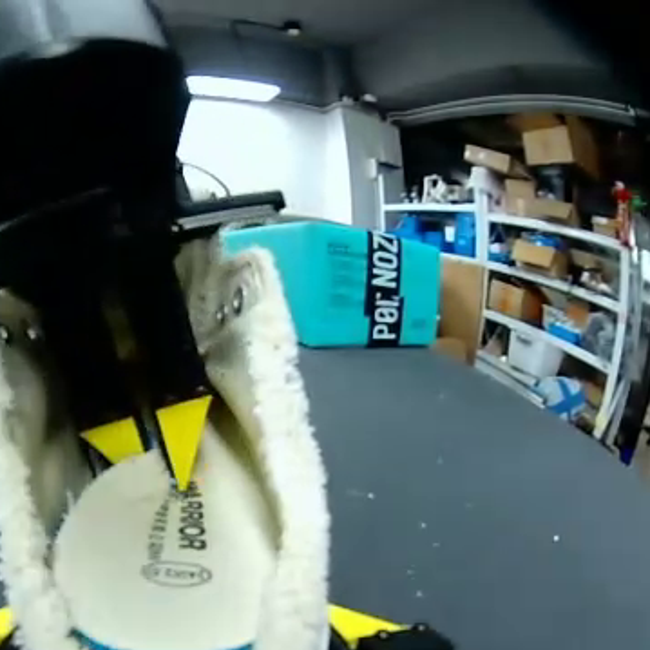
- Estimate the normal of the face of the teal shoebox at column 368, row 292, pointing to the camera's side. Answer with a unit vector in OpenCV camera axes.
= x=0.55, y=0.19, z=-0.81
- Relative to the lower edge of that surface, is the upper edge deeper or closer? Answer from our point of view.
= Closer
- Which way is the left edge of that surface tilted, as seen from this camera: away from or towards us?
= Towards
